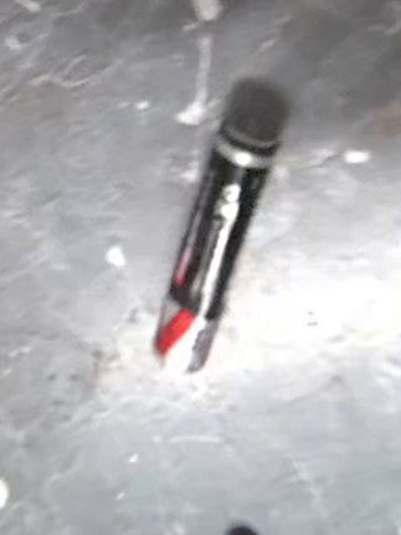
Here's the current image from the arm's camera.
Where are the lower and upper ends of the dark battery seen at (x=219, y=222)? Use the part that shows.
(x=172, y=365) and (x=263, y=83)

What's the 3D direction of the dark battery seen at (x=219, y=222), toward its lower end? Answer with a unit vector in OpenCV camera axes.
[-0.28, 0.80, 0.53]

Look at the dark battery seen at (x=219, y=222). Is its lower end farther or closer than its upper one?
farther

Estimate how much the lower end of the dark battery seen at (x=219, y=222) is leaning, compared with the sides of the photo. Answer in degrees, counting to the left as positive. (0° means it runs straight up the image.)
18

